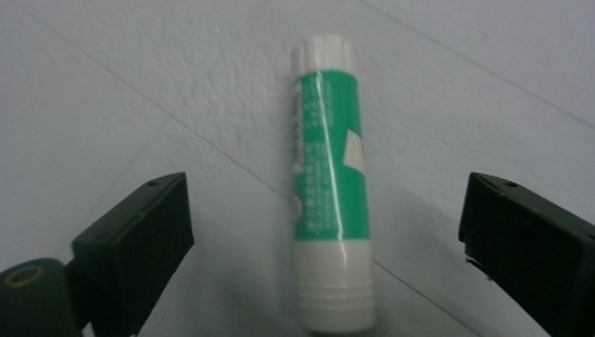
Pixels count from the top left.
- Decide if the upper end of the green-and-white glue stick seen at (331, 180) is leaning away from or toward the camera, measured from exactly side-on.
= Away from the camera.
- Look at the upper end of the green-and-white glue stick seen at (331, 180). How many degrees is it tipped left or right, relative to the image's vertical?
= Left by 2°.
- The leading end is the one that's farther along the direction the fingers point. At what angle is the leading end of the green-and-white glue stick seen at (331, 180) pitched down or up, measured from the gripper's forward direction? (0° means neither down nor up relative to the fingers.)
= Up by 63°.
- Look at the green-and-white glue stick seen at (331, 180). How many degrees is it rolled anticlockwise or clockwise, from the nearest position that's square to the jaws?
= Anticlockwise by 2°.
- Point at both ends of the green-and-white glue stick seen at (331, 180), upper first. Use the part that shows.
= (324, 35) and (337, 332)
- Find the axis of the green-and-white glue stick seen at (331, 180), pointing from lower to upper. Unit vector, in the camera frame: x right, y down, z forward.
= (-0.03, -0.99, 0.16)
